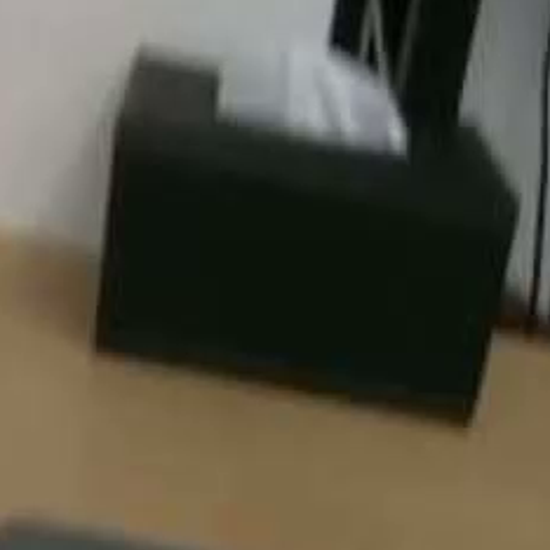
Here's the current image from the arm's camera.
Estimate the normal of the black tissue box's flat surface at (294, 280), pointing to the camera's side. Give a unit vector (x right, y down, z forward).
x=0.04, y=0.36, z=-0.93
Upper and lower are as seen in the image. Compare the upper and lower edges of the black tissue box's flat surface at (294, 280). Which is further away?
the lower edge
